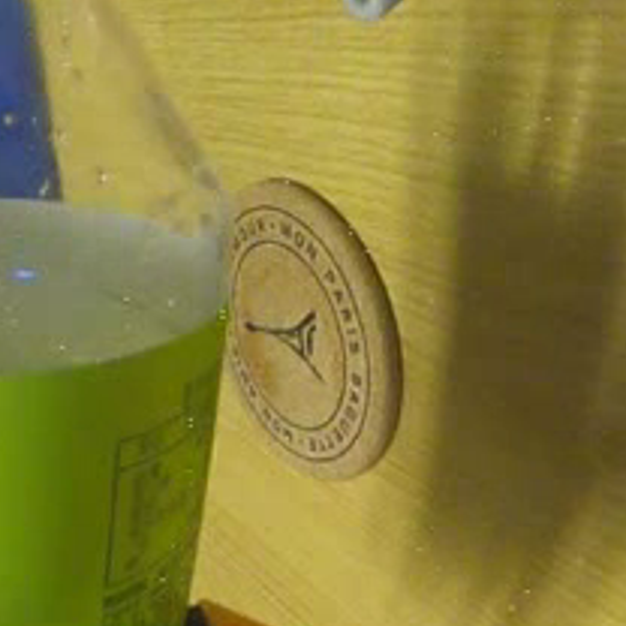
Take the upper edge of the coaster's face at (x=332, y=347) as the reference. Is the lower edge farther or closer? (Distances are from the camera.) Farther
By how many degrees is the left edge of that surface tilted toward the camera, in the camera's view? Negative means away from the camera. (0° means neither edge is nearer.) -57
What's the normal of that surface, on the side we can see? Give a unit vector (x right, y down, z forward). [-0.81, 0.27, -0.52]
